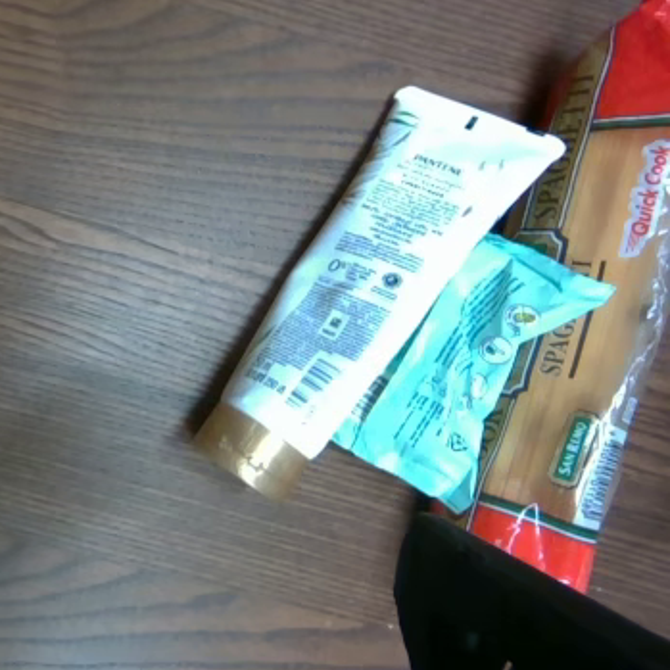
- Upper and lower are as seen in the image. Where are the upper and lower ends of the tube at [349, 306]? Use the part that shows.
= [486, 108] and [231, 473]
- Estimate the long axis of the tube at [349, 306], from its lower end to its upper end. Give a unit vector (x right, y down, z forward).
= [0.51, -0.79, 0.34]
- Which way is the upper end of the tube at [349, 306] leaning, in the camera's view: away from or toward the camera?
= away from the camera
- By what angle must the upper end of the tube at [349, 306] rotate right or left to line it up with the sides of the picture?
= turn it 35 degrees left
